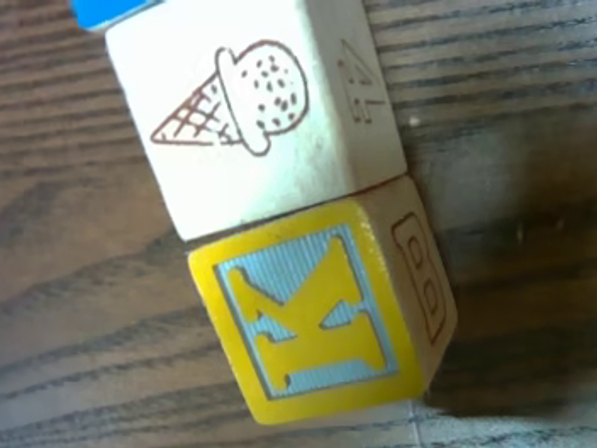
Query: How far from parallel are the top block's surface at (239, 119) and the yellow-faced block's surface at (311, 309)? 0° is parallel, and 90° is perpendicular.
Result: 1°
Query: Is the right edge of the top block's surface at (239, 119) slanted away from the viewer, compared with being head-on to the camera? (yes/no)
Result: no
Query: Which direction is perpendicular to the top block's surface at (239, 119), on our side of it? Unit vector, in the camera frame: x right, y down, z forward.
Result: [-0.38, 0.17, -0.91]
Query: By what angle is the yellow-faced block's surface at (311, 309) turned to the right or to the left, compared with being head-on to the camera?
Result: to the left by 23°
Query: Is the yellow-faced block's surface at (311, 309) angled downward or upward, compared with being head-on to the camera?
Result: downward
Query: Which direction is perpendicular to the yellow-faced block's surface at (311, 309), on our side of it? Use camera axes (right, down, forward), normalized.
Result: [-0.39, 0.17, -0.90]
